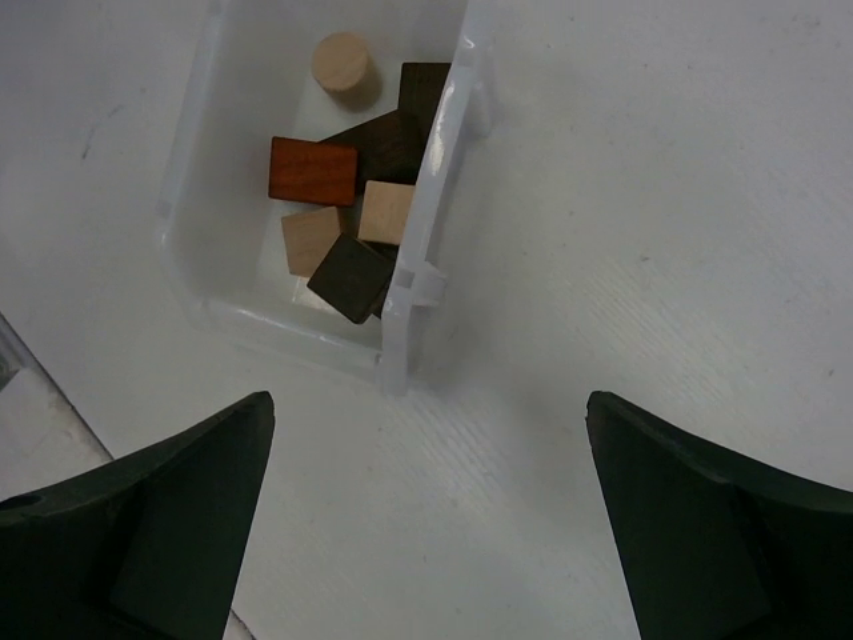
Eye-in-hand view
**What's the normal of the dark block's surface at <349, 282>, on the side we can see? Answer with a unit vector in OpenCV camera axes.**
x=-0.22, y=0.01, z=-0.97

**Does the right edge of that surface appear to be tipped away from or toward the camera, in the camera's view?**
Toward.

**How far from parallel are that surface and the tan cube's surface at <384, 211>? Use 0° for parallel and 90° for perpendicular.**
5 degrees.

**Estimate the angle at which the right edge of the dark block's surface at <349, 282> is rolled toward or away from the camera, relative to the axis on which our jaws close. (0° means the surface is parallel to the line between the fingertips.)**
12 degrees toward.

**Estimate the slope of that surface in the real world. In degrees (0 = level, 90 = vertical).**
2 degrees.

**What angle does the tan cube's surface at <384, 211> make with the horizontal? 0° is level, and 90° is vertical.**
4 degrees.

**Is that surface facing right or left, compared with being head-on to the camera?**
Left.

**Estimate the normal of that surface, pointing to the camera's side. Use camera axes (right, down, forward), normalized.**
x=-0.14, y=0.01, z=-0.99

